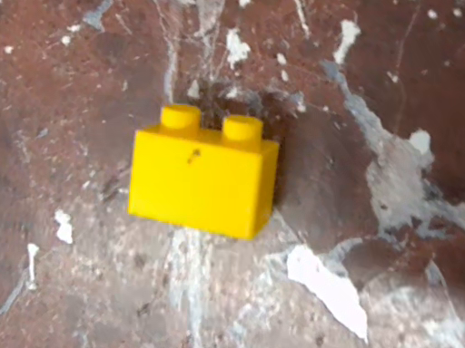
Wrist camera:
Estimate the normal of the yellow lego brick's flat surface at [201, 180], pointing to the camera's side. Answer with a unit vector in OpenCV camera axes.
(-0.34, 0.21, -0.92)
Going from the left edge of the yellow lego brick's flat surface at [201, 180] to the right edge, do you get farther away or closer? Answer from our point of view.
closer
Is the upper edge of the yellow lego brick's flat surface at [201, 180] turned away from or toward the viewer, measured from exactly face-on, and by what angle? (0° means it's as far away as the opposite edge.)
toward by 14°
